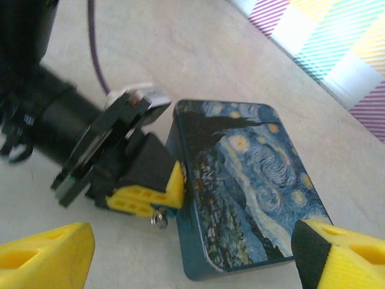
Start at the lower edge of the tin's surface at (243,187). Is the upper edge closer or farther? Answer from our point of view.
farther
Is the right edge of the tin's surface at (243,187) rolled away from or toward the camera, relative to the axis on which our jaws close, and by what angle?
15 deg away from the camera
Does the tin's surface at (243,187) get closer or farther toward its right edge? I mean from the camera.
farther
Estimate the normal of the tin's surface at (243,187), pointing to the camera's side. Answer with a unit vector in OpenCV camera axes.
(0.25, -0.57, -0.78)
